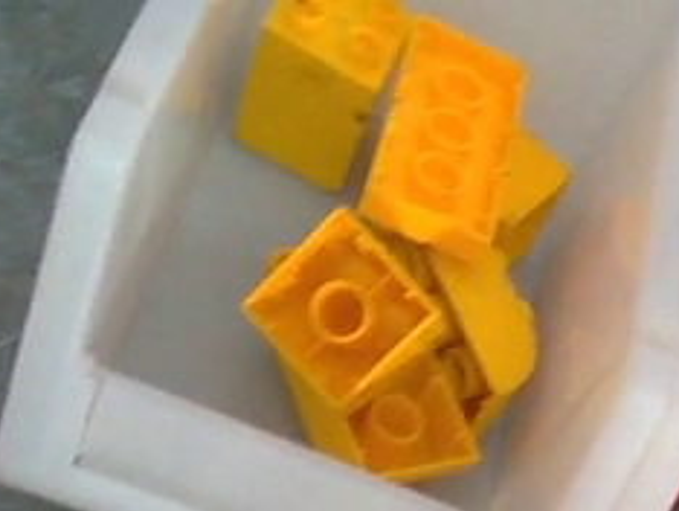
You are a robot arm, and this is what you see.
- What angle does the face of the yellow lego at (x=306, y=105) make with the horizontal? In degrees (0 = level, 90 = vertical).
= 89 deg
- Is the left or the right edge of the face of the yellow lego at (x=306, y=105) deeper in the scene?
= the left edge
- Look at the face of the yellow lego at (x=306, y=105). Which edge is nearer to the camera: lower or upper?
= the upper edge
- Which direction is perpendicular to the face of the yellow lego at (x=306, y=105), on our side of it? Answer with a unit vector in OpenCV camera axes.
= [-0.26, 0.67, -0.70]
